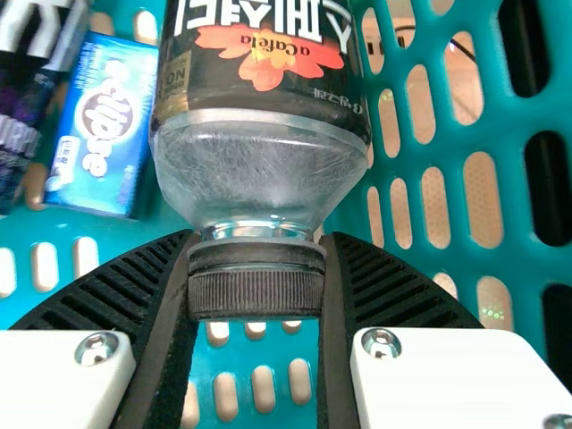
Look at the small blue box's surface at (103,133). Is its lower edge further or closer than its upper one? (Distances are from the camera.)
closer
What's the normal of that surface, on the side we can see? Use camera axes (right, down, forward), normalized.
[0.20, -0.07, -0.98]
